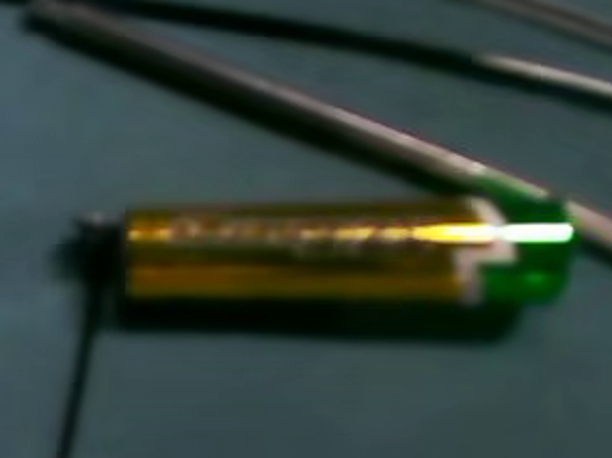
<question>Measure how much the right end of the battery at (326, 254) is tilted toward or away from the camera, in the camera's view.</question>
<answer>away from the camera by 8 degrees</answer>
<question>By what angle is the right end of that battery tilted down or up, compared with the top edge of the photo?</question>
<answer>up by 2 degrees</answer>
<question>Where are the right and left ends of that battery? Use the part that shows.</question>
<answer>(574, 247) and (116, 260)</answer>
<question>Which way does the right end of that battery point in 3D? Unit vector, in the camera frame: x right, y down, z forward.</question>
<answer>x=0.99, y=0.00, z=0.13</answer>
